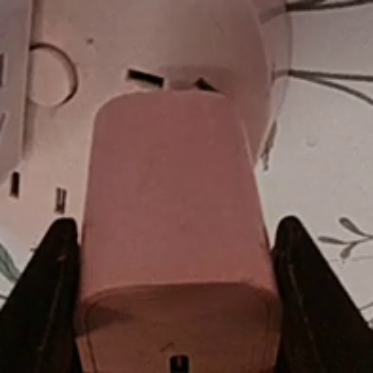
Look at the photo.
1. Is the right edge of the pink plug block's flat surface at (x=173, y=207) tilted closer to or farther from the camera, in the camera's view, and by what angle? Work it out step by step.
Normal (right, down, forward): (0.05, -0.72, -0.69)
Result: 3° farther
